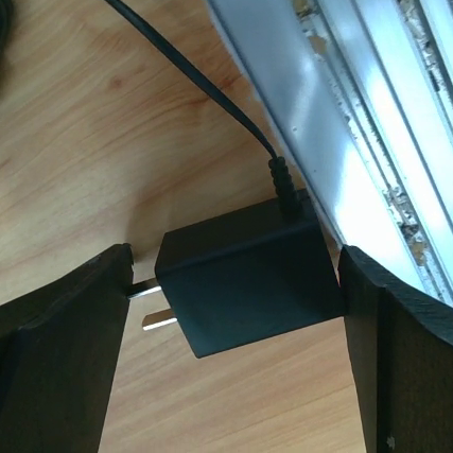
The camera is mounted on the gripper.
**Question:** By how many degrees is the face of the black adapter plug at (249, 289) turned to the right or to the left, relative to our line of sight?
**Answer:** Right by 3 degrees.

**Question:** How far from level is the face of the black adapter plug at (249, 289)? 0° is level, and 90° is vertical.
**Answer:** 2 degrees.

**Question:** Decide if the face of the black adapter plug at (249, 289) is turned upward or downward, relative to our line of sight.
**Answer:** Down.

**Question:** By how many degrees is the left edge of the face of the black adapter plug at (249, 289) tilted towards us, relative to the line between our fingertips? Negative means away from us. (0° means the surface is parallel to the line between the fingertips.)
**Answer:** 3

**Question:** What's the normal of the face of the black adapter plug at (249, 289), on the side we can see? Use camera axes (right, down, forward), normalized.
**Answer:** x=0.00, y=0.43, z=-0.90

